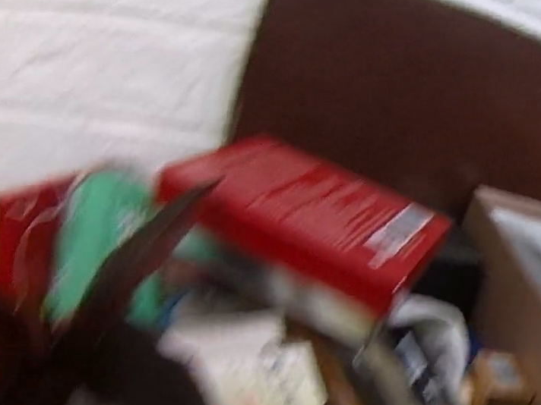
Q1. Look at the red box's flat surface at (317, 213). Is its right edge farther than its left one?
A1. Yes

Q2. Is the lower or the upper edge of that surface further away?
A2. The upper edge

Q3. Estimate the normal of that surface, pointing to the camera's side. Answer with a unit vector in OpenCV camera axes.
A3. [0.24, -0.89, -0.40]

